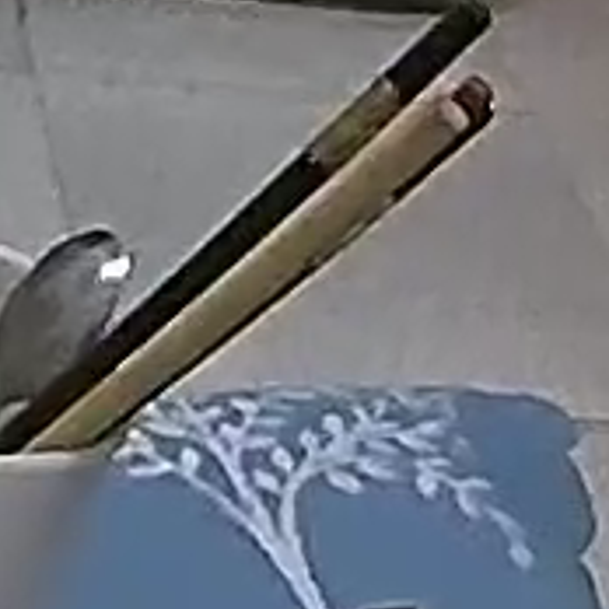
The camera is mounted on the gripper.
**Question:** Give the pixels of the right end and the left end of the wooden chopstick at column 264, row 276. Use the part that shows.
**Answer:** column 484, row 86 and column 37, row 460

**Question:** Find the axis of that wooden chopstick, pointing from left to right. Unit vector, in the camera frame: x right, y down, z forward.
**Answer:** (0.69, -0.54, -0.49)

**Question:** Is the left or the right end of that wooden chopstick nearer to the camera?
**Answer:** the right end

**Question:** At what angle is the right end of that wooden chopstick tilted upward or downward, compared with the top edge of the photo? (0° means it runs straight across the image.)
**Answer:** 40 deg upward

